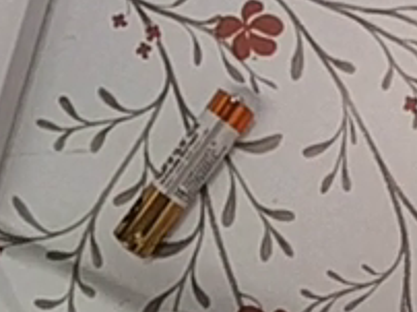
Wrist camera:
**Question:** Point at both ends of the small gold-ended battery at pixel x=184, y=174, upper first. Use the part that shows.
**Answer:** x=238, y=98 and x=128, y=249

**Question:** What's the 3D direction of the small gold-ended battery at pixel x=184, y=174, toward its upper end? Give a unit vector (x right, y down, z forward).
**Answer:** (0.59, -0.80, -0.06)

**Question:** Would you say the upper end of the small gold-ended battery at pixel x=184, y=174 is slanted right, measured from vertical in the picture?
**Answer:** yep

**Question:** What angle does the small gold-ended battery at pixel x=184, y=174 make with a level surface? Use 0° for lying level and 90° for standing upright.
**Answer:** 3°

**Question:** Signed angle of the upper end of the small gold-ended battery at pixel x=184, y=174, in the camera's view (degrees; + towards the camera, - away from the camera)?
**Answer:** 6

